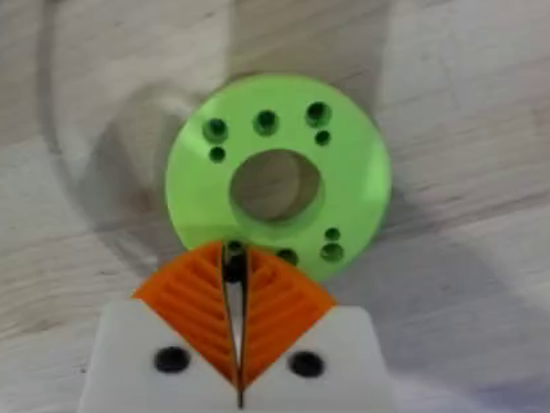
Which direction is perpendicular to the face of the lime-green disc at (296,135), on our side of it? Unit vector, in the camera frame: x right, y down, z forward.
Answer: (0.04, 0.35, -0.94)
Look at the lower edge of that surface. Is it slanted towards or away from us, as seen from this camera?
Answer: Away
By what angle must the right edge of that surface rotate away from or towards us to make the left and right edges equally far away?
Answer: Turn it towards us by 5°
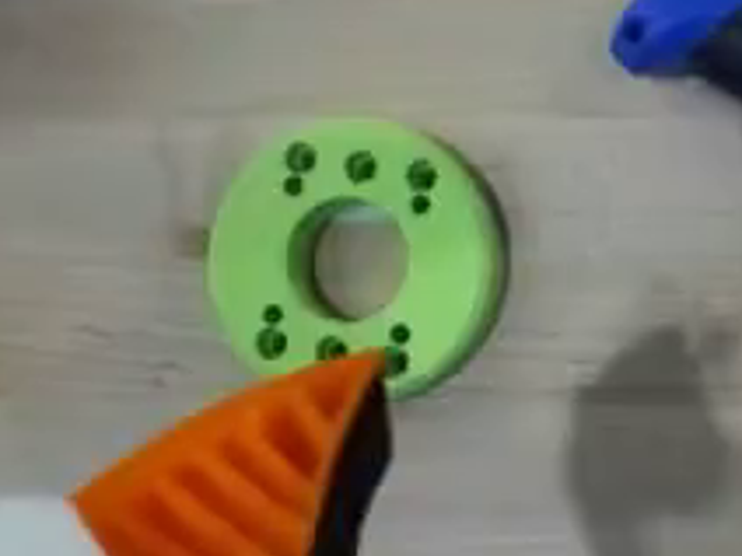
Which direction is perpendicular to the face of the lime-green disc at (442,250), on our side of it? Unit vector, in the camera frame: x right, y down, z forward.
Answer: (-0.30, -0.07, -0.95)
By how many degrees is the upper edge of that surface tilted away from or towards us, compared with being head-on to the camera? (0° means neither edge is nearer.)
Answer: Away by 6°
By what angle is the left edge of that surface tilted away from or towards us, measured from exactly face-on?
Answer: Away by 14°
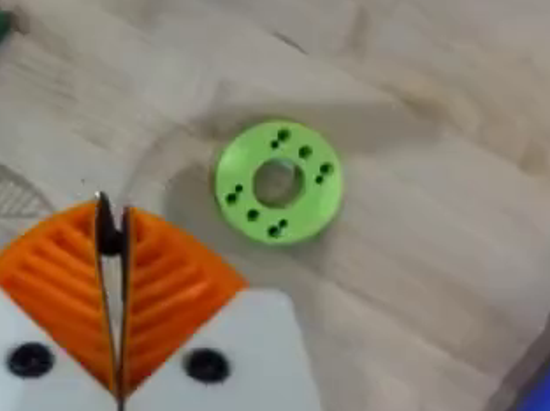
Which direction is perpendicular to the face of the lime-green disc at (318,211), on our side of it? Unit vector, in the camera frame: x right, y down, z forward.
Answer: (0.12, 0.11, -0.99)
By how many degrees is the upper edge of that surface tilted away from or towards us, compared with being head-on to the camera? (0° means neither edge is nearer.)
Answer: Towards by 7°
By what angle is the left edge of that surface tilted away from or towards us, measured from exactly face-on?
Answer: Towards by 11°
